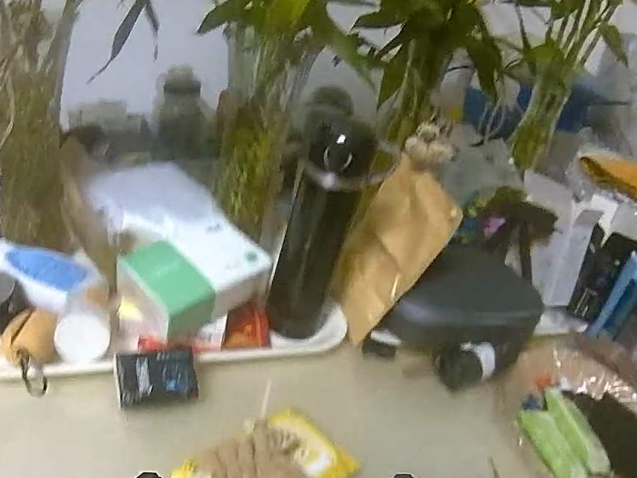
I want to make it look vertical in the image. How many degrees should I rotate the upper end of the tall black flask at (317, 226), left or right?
turn it left by 15°
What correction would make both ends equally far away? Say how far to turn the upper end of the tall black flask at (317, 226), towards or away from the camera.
turn it away from the camera by 29°
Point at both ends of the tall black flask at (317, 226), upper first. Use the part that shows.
(346, 116) and (287, 337)
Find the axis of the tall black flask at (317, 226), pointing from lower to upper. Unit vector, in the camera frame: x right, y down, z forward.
[0.23, -0.84, -0.49]
